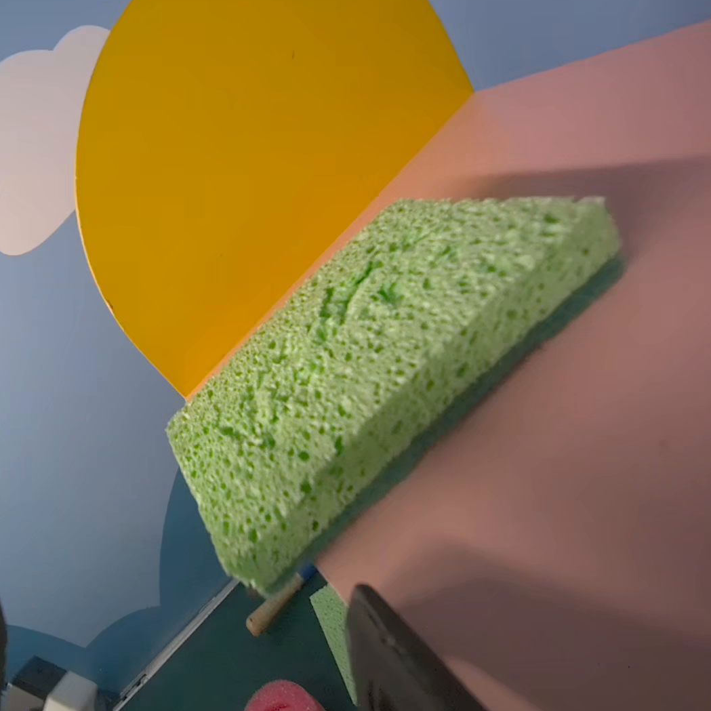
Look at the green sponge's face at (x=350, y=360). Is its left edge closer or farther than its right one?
farther
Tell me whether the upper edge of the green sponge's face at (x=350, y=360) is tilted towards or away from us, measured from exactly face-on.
away from us
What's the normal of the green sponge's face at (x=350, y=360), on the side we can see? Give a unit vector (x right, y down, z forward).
[-0.45, -0.64, -0.62]
